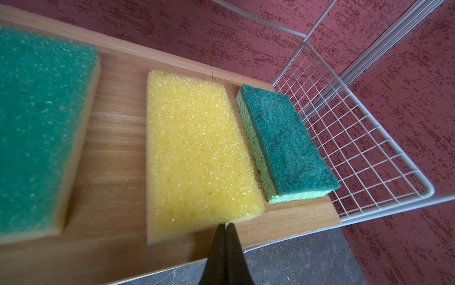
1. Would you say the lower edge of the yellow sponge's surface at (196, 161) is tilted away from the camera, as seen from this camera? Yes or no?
no
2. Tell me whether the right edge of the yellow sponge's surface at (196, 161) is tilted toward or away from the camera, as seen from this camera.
away
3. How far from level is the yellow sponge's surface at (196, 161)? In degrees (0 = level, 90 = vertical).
2°
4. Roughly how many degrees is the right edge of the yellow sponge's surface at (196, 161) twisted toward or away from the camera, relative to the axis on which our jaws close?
22° away
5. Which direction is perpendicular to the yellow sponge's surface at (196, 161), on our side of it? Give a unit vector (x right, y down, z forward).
(0.40, -0.55, -0.73)
